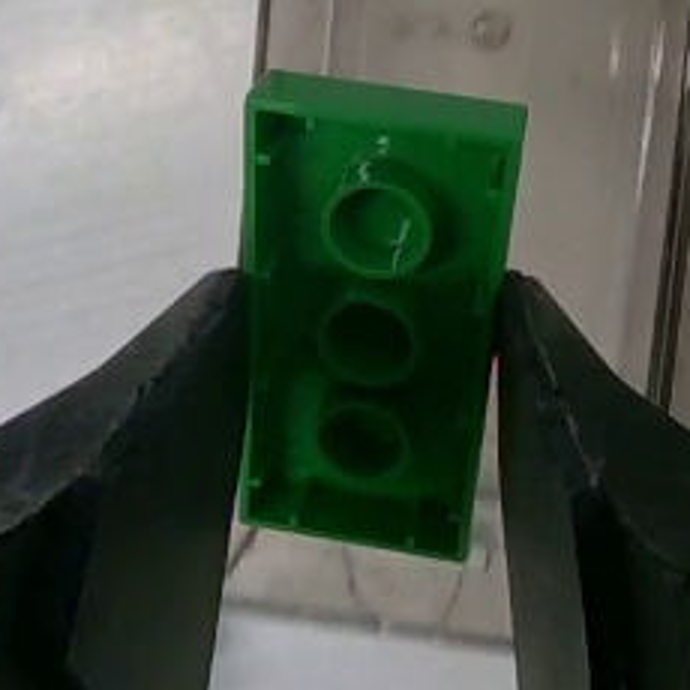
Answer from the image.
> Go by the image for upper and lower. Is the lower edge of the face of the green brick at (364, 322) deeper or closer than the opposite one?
Deeper
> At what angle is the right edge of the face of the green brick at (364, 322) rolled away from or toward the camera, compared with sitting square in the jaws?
7 degrees toward
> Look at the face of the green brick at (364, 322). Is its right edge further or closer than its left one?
Closer
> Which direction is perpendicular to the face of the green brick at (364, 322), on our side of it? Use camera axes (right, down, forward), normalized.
[-0.19, 0.46, -0.87]
